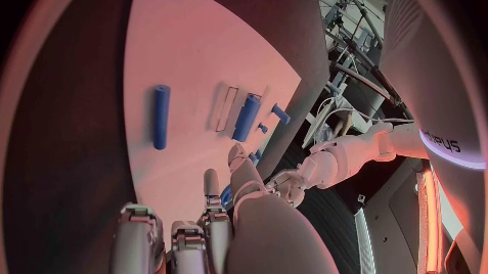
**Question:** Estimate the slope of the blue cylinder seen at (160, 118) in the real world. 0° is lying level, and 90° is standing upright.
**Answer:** 1 degree

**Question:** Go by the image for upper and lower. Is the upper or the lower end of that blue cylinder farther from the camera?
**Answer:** The lower end

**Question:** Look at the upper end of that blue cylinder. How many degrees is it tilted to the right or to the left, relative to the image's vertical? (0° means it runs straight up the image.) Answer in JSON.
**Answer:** {"direction": "right", "degrees": 4}

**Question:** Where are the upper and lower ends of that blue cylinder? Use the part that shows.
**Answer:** (163, 85) and (159, 149)

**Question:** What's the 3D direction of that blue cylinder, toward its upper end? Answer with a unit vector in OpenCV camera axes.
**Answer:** [0.40, -0.82, -0.41]

